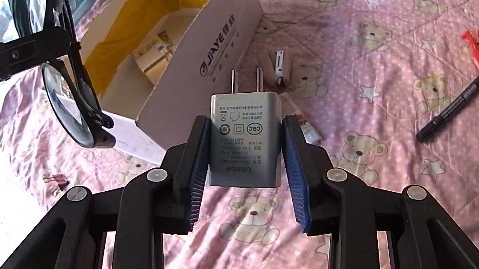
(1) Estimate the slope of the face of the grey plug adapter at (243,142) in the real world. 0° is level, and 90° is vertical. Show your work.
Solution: Normal (right, down, forward): [-0.28, -0.11, -0.95]
Up: [-0.28, -0.46, -0.84]
Result: 21 degrees
